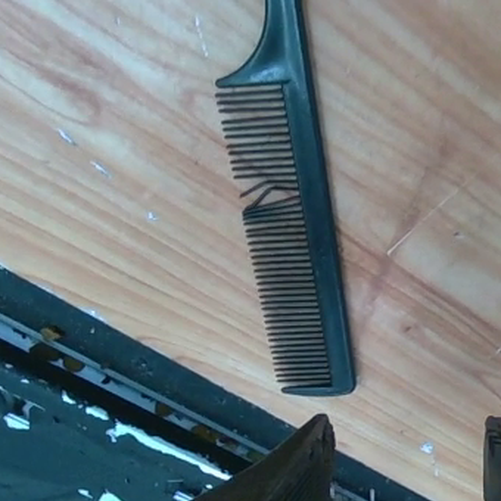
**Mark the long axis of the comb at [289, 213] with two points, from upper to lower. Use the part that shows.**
[259, 0] and [316, 399]

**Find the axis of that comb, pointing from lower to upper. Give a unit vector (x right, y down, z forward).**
(-0.14, -0.92, -0.37)

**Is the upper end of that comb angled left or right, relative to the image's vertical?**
Left

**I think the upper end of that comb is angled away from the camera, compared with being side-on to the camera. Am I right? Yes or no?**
No

